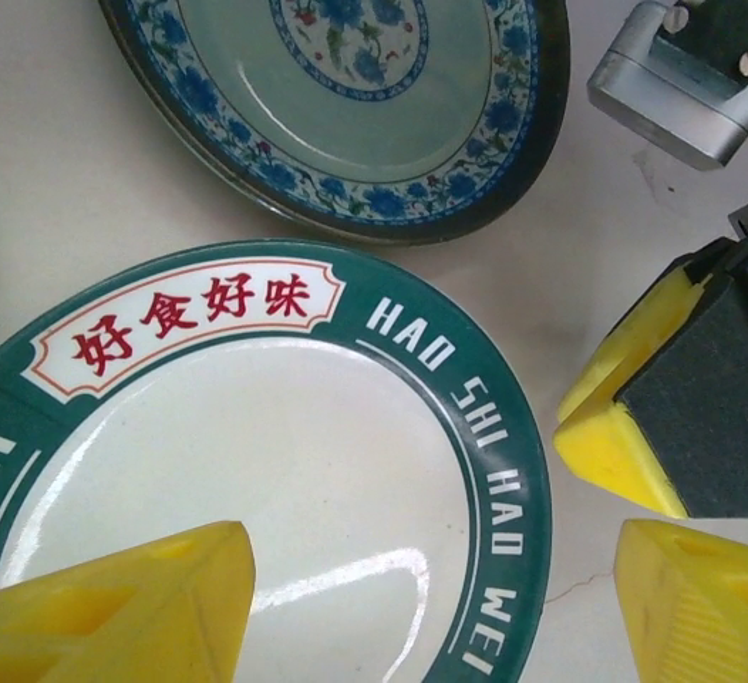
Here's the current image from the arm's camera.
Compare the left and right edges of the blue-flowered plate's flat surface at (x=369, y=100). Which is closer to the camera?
left
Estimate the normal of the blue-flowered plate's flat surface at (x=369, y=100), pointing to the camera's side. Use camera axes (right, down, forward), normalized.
[0.43, -0.03, -0.90]
